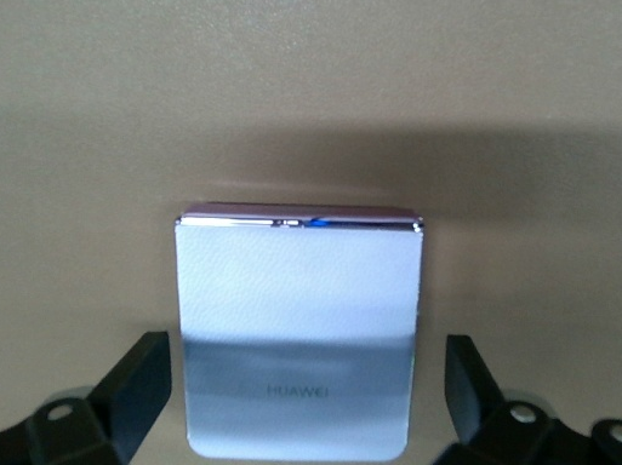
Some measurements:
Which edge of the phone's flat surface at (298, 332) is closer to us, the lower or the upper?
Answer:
The upper edge.
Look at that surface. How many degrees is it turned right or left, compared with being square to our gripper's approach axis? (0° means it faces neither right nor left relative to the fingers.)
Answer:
0°.
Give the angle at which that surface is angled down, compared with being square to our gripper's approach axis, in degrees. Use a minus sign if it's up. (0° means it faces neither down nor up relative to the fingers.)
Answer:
5
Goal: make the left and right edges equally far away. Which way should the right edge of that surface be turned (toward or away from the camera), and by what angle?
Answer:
Turn it away from the camera by 5°.
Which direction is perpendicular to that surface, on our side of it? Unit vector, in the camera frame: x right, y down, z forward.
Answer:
x=-0.06, y=0.32, z=-0.95
